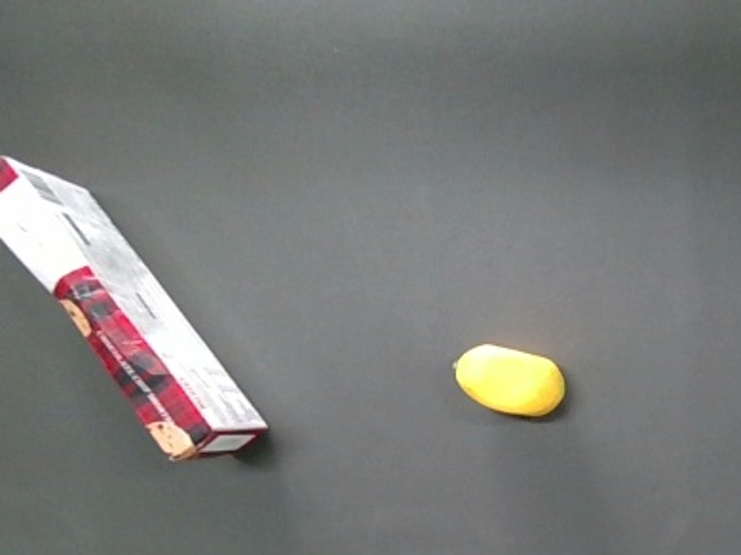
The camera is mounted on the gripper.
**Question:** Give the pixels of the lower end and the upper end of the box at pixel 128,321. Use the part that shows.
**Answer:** 225,456 and 7,156

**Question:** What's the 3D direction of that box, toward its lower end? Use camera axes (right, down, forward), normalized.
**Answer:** [0.53, 0.77, -0.37]

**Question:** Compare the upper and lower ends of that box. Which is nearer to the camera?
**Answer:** Lower

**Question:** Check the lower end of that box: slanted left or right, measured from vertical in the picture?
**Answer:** Right

